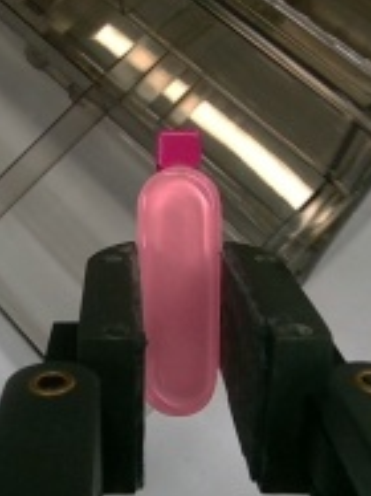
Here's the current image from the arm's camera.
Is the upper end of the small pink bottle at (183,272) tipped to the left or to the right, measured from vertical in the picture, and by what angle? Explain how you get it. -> Ends: upper (182,131); lower (184,415)
Result: 0°.
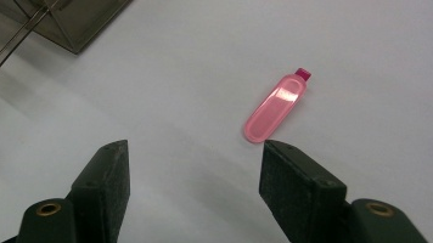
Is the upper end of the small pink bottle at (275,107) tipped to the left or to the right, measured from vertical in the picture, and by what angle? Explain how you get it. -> Ends: upper (304,69); lower (248,140)
Result: Right by 38°.
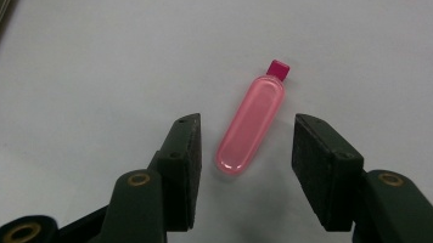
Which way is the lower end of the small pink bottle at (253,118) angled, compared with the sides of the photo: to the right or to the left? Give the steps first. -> Ends: lower (224,172); upper (282,63)
Result: Left.
